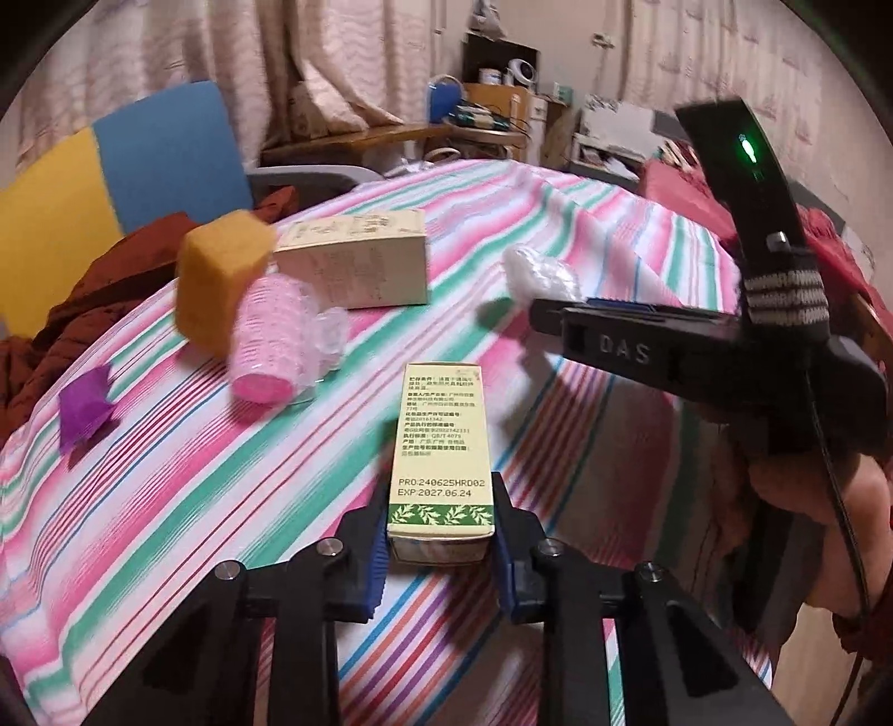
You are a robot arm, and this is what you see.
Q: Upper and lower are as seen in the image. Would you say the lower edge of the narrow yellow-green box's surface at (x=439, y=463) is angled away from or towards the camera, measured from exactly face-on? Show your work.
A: Normal (right, down, forward): (0.02, -0.74, -0.67)
Result: towards
